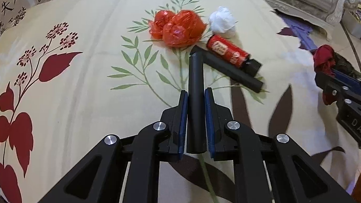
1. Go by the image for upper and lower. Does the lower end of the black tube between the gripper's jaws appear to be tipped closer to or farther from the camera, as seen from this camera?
closer
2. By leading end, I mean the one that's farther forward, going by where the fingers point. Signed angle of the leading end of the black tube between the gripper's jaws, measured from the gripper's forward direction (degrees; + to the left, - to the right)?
1
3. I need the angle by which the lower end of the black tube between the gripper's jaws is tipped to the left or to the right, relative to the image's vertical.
right by 1 degree
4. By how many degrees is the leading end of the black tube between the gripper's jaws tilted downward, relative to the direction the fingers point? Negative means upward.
-36
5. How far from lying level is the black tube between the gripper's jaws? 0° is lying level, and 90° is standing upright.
6 degrees
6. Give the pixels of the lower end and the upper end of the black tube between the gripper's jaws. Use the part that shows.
[197, 153] and [195, 52]
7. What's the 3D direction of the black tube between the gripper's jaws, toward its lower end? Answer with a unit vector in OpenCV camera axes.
x=-0.04, y=0.93, z=-0.37
